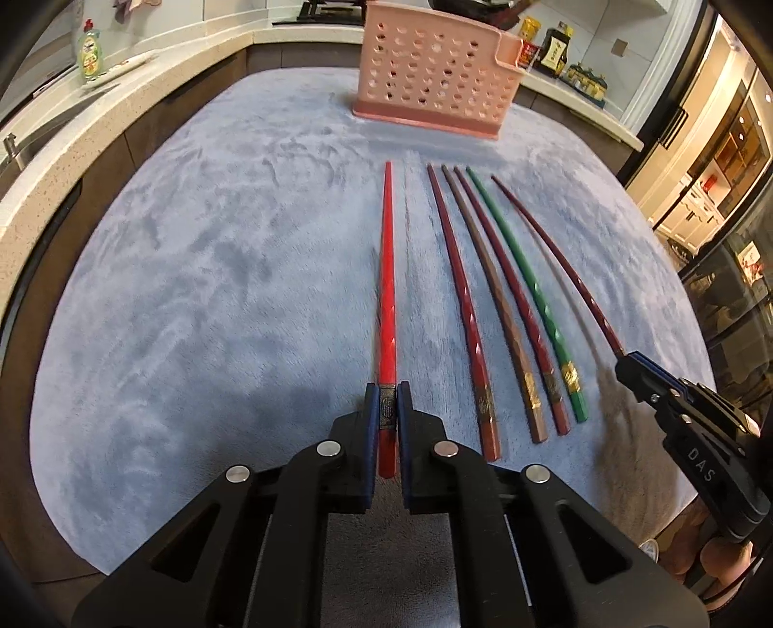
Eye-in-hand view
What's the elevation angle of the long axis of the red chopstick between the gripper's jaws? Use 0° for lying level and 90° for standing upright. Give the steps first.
Ends: lower x=388, y=478; upper x=387, y=161
Axis, upper to lower (right, down, forward): x=0.00, y=0.83, z=-0.56
Up: x=0.16, y=-0.49, z=-0.86
Result: 5 degrees.
